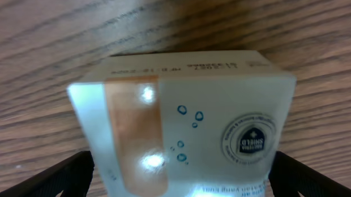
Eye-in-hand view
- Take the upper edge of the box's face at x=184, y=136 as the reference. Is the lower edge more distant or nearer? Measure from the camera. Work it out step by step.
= Normal (right, down, forward): x=-0.05, y=0.39, z=-0.92
Result: more distant
